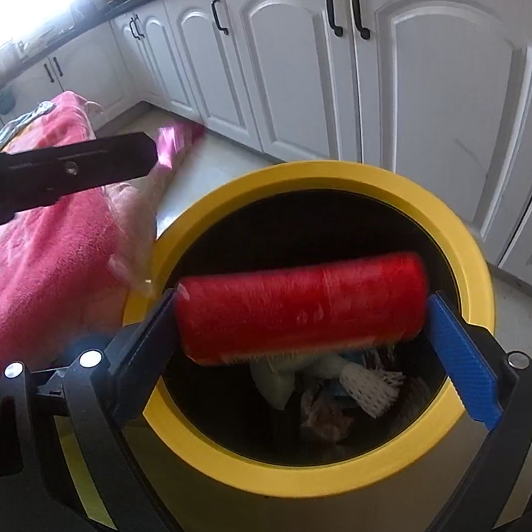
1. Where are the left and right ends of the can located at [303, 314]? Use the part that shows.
[176, 327] and [430, 290]
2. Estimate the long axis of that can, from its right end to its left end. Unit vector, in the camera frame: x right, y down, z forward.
(-0.98, 0.14, 0.13)
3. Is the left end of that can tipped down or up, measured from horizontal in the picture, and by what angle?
8° down
